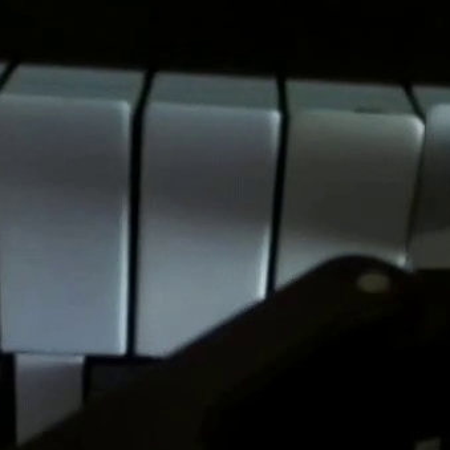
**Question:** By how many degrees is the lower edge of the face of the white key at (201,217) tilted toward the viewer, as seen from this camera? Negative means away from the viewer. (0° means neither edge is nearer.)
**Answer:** -27

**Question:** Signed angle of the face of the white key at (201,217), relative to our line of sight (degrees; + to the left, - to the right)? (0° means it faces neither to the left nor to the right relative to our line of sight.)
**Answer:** 2

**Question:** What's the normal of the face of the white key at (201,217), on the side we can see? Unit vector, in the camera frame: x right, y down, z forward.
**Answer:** x=0.00, y=0.46, z=-0.89

